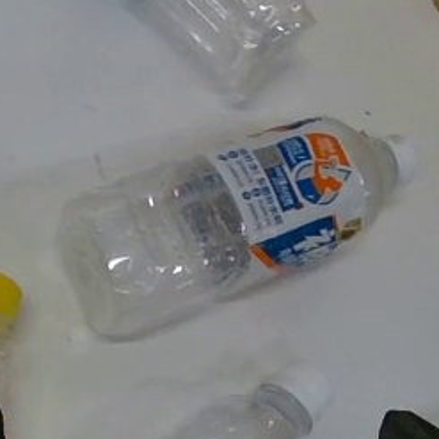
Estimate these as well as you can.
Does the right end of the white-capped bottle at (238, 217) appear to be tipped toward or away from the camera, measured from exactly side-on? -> Away.
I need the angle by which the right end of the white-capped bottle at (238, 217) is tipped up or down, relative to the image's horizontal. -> 22 degrees up.
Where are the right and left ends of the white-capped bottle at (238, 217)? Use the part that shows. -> (412, 148) and (72, 285)
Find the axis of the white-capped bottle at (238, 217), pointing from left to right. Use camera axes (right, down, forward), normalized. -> (0.84, -0.33, 0.43)
